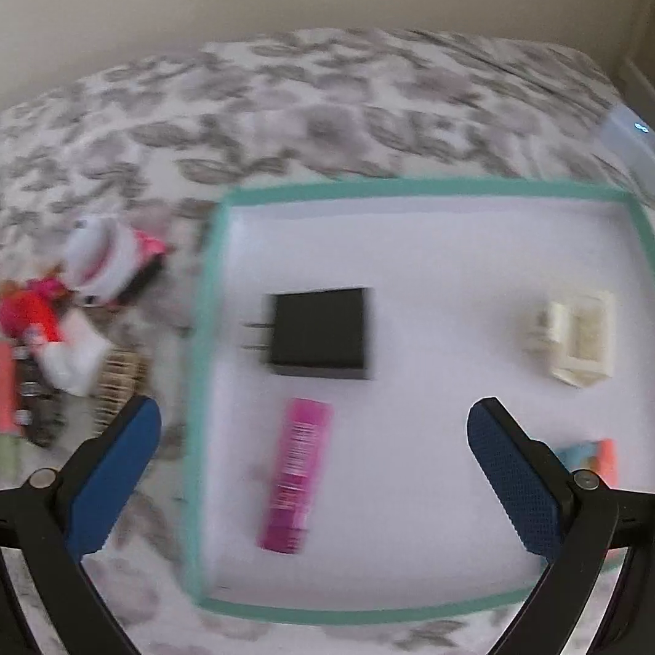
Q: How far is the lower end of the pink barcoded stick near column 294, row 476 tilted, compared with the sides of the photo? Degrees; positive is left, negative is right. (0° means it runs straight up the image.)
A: 12
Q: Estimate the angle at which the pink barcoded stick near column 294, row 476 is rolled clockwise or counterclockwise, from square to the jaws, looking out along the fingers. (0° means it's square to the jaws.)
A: clockwise by 15 degrees
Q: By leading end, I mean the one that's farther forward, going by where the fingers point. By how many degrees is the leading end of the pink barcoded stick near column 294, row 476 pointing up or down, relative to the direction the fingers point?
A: up by 52 degrees
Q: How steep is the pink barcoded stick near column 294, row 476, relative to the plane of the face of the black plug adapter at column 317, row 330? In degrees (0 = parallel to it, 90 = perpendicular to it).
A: 0 degrees
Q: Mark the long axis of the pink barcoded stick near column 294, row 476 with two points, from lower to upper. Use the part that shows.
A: column 277, row 552 and column 311, row 399
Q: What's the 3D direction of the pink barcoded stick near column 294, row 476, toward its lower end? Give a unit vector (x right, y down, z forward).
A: [-0.19, 0.93, -0.31]
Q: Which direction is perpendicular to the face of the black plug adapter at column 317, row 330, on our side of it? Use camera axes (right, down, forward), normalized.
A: [-0.18, -0.34, -0.92]
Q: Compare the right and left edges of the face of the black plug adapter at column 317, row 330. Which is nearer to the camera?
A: right
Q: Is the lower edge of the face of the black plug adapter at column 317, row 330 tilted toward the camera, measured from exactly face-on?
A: yes
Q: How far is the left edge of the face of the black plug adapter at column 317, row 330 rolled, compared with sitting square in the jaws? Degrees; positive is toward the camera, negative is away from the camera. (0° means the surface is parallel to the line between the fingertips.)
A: -13
